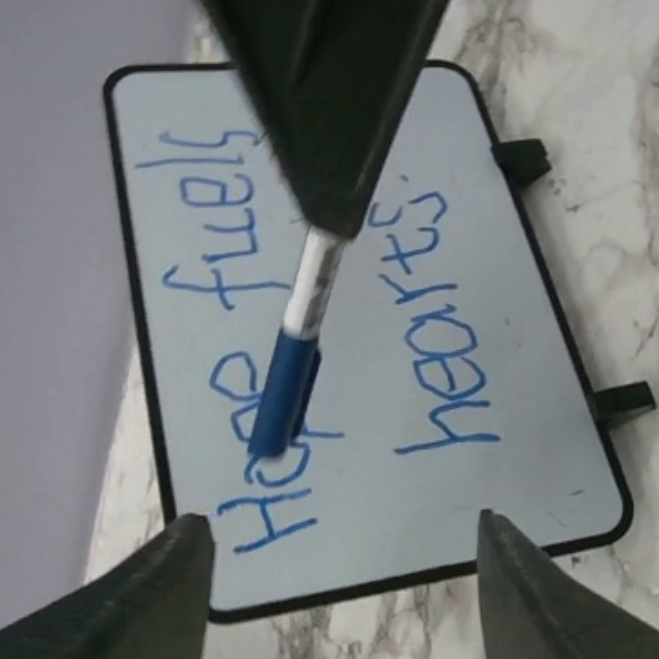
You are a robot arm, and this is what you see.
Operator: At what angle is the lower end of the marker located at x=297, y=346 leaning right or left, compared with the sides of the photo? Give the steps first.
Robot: Ends: lower x=268, y=459; upper x=327, y=231
Result: Left by 14°.
